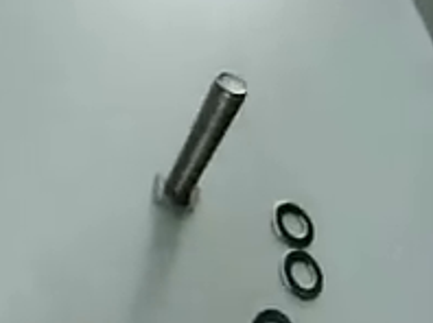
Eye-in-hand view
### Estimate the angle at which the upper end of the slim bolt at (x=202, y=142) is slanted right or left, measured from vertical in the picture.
28 degrees right

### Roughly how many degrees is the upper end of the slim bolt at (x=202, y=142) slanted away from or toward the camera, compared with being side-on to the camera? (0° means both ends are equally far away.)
48 degrees toward the camera

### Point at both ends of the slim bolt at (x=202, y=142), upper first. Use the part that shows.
(x=236, y=75) and (x=166, y=208)

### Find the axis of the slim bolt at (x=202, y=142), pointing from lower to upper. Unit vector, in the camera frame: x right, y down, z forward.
[0.37, -0.56, -0.74]

